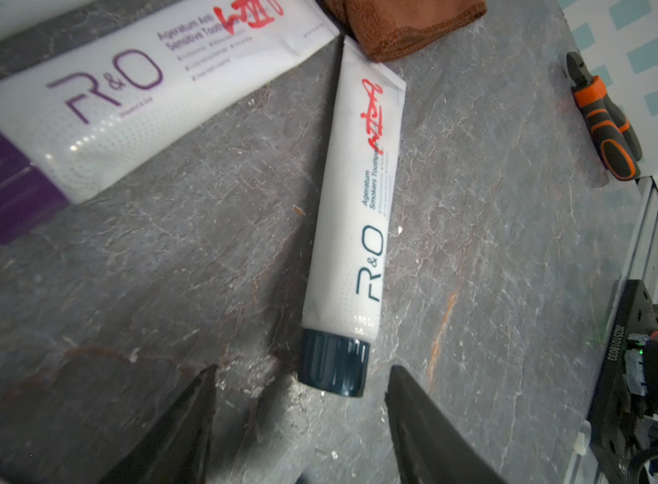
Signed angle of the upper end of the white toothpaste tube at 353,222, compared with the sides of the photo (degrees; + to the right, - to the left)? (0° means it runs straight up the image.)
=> 7
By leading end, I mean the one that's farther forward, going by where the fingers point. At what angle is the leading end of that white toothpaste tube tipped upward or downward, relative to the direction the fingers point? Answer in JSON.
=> {"direction": "up", "degrees": 44}
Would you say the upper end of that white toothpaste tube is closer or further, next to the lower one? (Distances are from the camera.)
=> further
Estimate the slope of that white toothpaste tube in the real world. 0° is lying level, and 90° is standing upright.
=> 3 degrees
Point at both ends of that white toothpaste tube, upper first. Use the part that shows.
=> 375,37 and 332,392
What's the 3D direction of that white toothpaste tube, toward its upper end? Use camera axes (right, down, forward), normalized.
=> [0.15, -0.94, 0.32]
